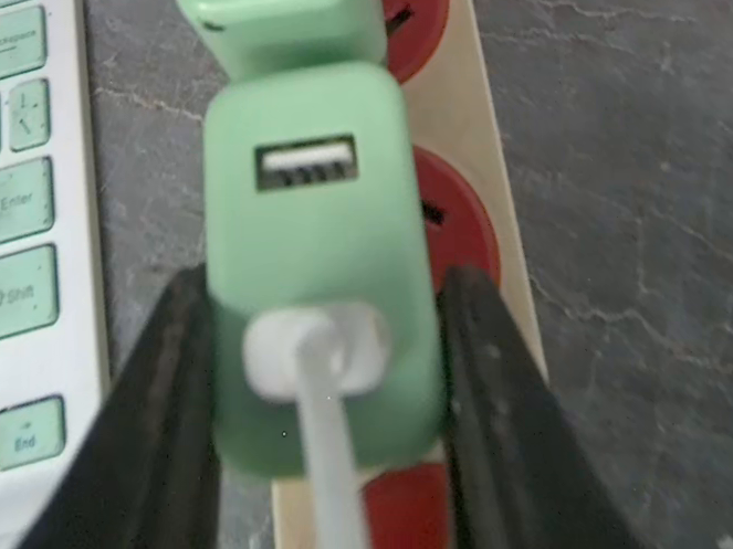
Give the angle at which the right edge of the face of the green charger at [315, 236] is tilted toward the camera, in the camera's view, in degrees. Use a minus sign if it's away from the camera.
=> 6
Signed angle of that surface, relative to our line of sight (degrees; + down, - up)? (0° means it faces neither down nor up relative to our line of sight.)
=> -5
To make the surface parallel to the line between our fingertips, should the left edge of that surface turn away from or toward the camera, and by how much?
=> turn it toward the camera by 5 deg
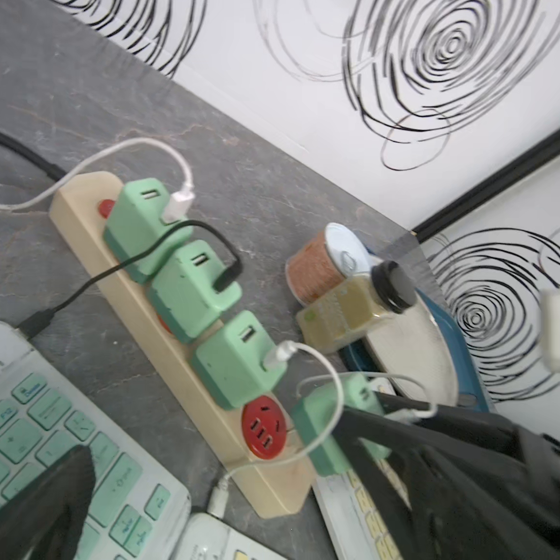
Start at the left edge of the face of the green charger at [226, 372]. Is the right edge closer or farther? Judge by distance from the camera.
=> closer
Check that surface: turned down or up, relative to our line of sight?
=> down
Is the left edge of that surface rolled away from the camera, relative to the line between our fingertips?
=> yes
